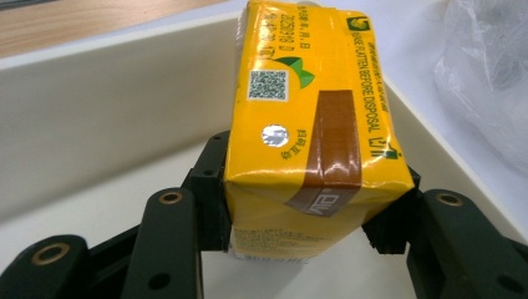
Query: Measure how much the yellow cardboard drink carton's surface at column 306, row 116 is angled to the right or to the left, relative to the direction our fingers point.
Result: Right by 5 degrees.
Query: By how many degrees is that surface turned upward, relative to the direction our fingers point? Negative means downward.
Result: 44
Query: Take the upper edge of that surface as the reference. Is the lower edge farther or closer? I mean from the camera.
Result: Closer.
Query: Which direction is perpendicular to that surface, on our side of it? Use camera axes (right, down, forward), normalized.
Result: (0.06, -0.45, -0.89)
